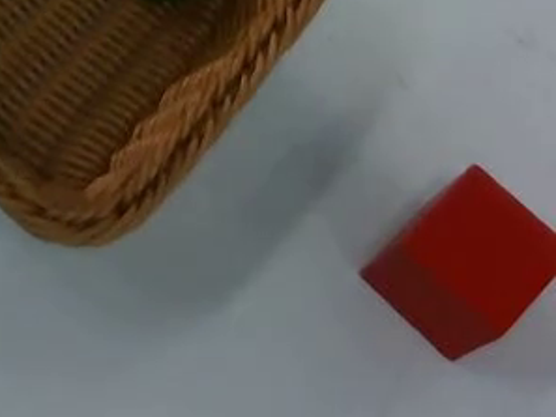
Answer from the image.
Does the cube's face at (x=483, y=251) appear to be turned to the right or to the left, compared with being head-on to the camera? To the right
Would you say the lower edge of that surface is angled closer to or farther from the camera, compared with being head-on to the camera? Closer to the camera
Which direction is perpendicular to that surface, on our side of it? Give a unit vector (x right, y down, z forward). (0.28, -0.34, -0.90)
